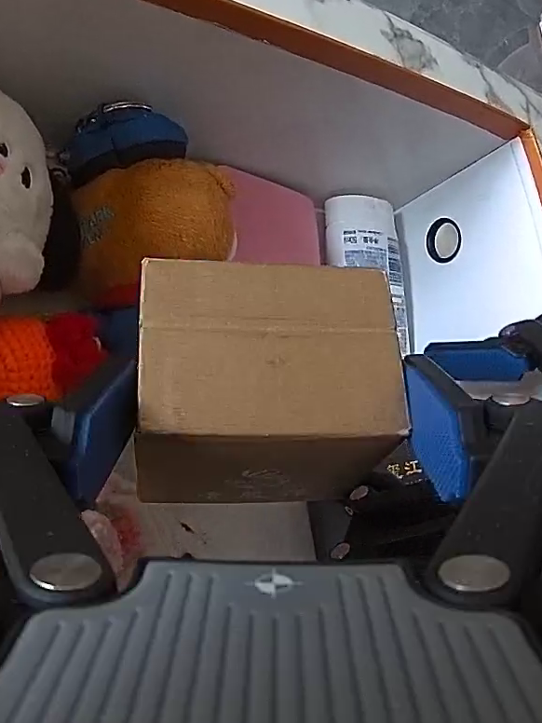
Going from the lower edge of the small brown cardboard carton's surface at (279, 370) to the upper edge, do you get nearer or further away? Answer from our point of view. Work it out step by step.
Normal (right, down, forward): [0.14, -0.44, -0.89]
Result: Further away.
